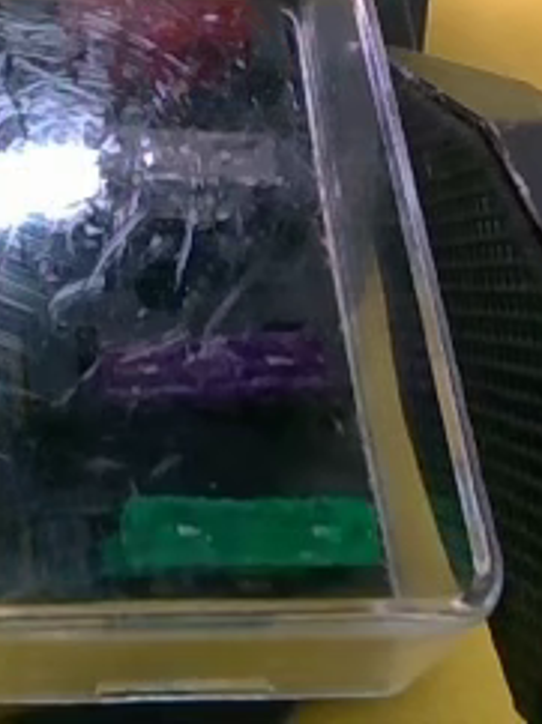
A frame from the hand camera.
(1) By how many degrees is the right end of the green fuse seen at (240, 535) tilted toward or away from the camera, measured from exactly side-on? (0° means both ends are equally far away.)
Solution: away by 6 degrees
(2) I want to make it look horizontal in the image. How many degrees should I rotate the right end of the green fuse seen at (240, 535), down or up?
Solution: turn it down by 2 degrees
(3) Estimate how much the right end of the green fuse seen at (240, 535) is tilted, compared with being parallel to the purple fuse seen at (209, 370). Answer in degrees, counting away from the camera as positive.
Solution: -4
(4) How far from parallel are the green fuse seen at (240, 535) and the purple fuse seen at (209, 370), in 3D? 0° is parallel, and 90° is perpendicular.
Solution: 5 degrees
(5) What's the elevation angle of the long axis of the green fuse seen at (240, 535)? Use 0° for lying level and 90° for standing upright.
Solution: 7 degrees
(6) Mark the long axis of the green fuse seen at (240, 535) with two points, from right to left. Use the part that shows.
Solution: (377, 531) and (105, 539)
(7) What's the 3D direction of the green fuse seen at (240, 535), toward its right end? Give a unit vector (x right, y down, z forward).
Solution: (0.99, -0.05, 0.14)
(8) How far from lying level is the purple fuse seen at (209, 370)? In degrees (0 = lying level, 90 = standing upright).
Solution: 4 degrees
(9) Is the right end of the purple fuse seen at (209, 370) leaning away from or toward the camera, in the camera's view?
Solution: away
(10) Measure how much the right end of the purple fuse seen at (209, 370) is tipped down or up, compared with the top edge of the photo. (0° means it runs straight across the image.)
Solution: up by 5 degrees
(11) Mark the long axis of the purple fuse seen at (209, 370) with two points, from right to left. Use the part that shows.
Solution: (329, 360) and (91, 380)
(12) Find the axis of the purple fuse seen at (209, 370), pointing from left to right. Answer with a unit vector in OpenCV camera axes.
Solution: (0.97, -0.10, 0.21)
